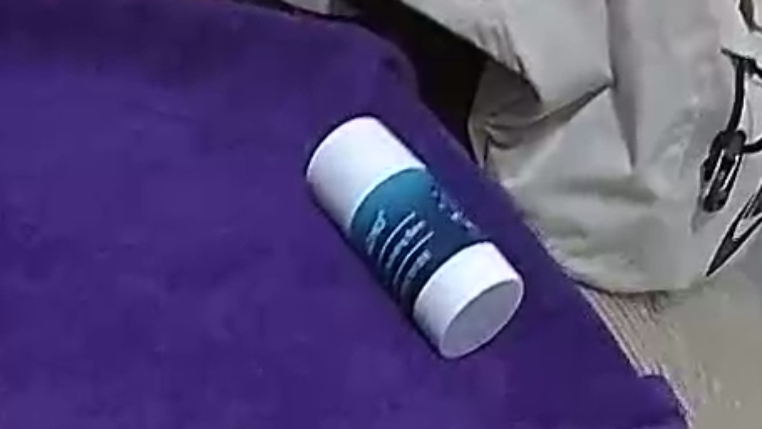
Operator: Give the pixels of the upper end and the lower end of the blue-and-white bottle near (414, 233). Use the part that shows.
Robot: (330, 132) and (493, 338)
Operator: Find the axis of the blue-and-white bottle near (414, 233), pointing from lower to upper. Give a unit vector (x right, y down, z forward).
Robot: (-0.57, -0.68, 0.46)
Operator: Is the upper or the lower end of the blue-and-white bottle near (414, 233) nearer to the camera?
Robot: the lower end
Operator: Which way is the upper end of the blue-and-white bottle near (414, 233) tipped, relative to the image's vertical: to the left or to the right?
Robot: to the left
